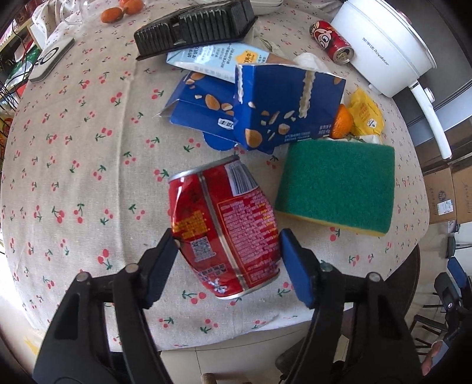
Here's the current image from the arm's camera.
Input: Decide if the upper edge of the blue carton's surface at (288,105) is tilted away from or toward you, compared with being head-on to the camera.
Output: toward
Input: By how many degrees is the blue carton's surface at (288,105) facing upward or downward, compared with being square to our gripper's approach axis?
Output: 29 deg down
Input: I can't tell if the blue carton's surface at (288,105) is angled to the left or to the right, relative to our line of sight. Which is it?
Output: right
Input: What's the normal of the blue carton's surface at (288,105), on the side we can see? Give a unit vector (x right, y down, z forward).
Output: [0.41, 0.67, -0.62]
